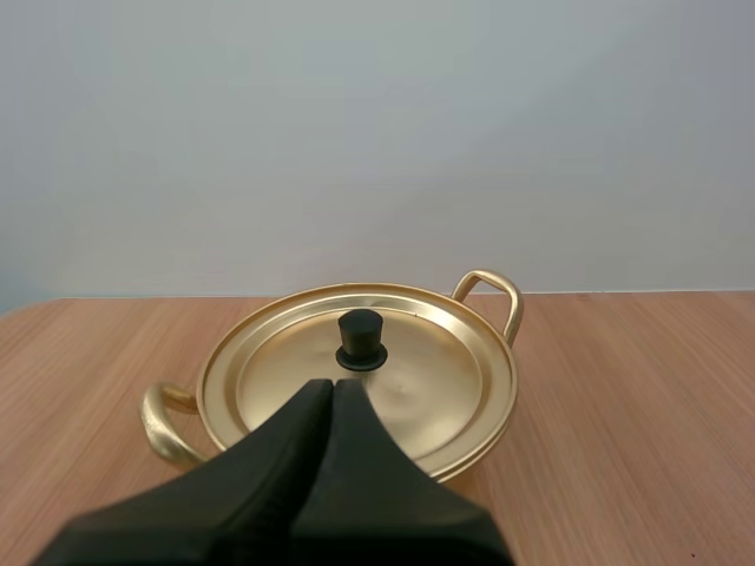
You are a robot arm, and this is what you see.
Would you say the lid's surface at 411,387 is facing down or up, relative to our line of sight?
up
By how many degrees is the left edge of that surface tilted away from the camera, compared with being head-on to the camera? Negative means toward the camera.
-3
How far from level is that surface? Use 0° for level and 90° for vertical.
3°
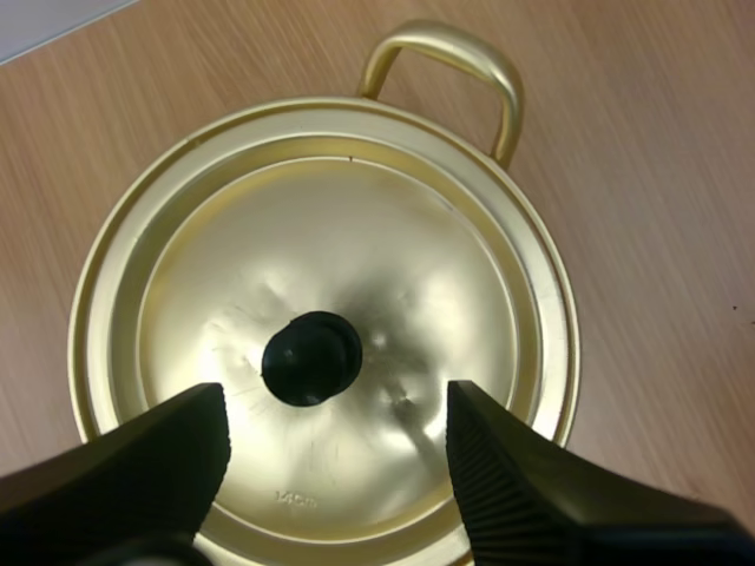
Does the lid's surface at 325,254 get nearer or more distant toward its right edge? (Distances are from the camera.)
nearer
